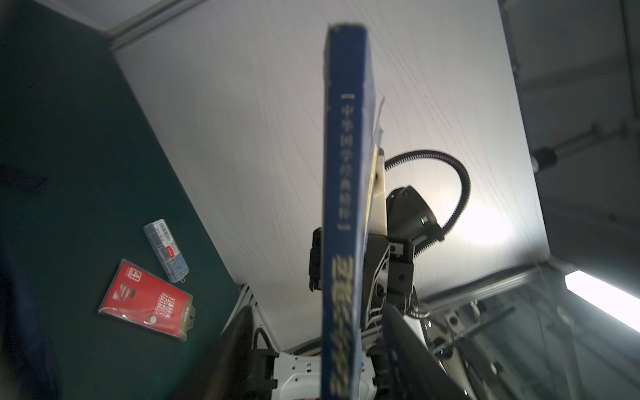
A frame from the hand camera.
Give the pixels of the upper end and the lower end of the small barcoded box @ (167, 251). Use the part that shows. (151, 222) and (182, 280)
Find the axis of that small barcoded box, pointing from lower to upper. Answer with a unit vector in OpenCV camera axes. (-0.37, -0.91, -0.20)
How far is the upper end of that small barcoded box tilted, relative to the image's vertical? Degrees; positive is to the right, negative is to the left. -27
